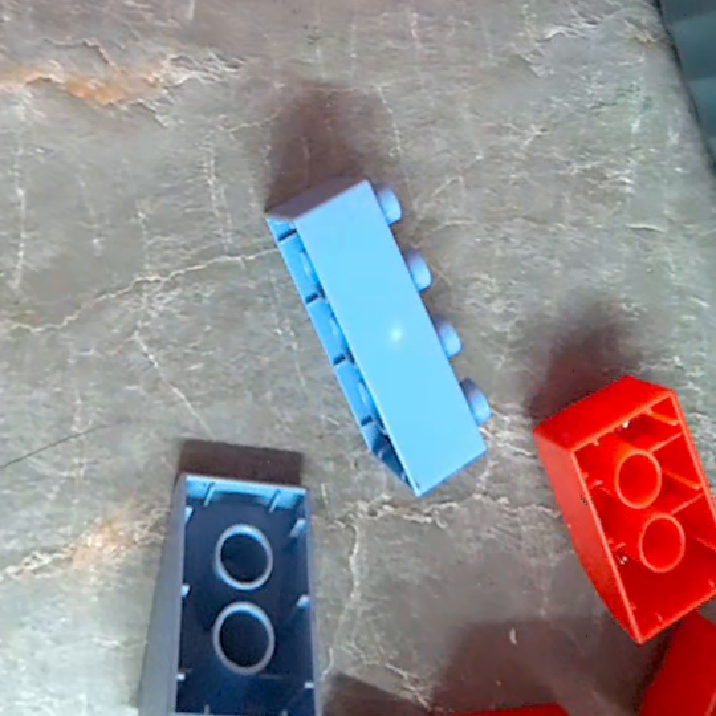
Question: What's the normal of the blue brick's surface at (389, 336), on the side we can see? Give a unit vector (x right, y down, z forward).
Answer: x=0.30, y=0.17, z=-0.94

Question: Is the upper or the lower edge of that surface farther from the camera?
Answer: The lower edge

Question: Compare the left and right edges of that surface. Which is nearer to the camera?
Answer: The left edge

